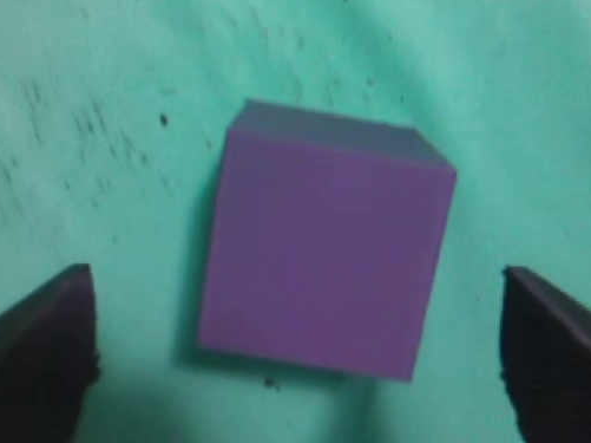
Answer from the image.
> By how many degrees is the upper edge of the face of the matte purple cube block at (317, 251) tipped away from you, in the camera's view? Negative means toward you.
-21
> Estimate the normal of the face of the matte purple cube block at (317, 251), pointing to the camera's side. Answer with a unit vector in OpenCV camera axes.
[-0.03, 0.32, -0.95]
